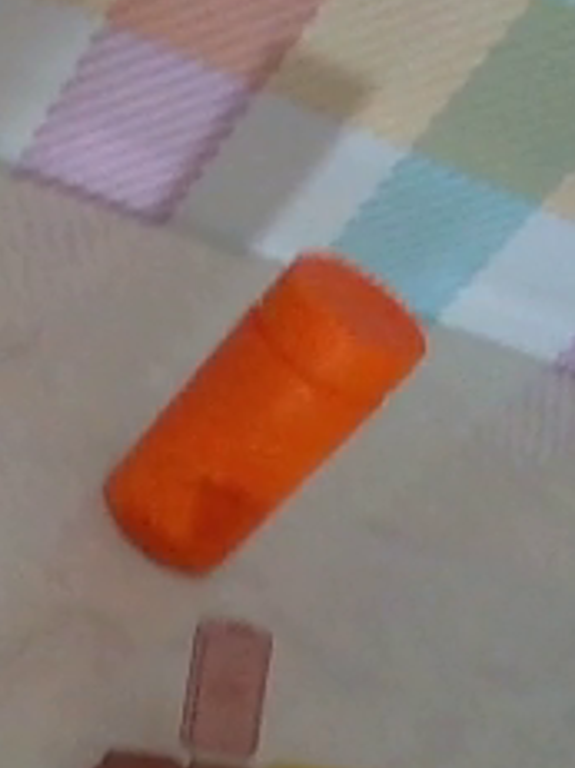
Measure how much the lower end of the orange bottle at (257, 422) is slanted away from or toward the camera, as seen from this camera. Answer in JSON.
{"direction": "away", "degrees": 27}
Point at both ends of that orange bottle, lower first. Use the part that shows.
(140, 547) and (383, 289)
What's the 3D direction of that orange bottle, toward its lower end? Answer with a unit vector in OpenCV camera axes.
[-0.60, 0.68, 0.42]
